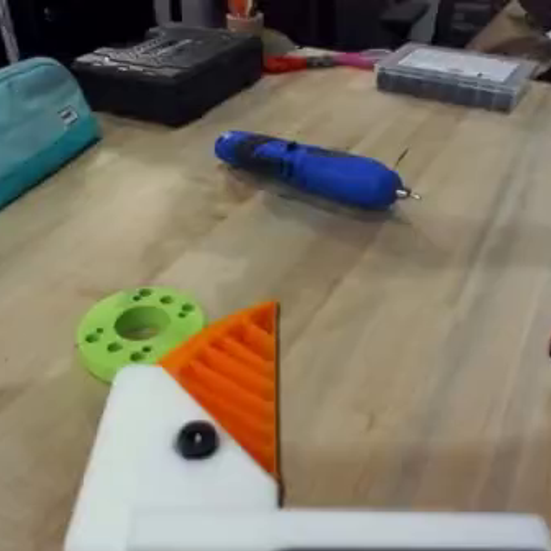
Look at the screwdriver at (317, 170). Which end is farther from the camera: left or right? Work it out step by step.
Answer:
Ends: right (417, 200); left (216, 140)
Axis, left to right (right, down, forward): x=0.82, y=0.33, z=-0.47
Result: left
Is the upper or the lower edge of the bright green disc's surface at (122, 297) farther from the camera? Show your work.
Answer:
Normal (right, down, forward): x=-0.01, y=-0.81, z=-0.58
Result: upper
